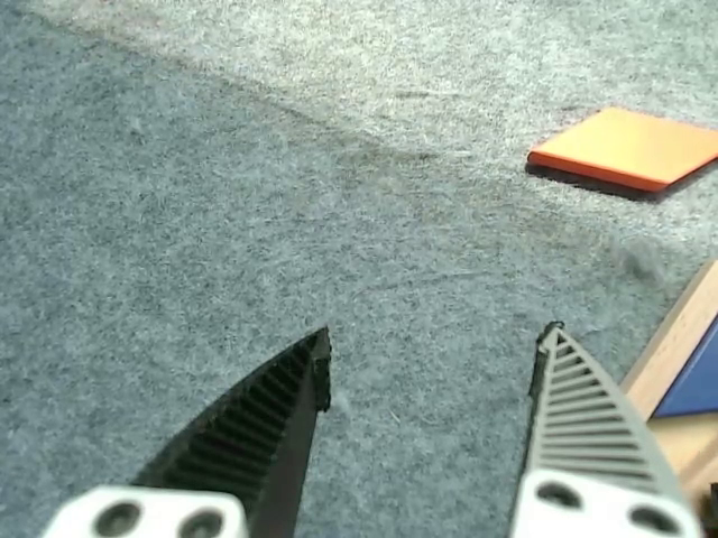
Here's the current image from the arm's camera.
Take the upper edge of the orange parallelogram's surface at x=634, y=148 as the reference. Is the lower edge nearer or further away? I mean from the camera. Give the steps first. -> Normal (right, down, forward): (-0.01, -0.24, -0.97)
Result: nearer
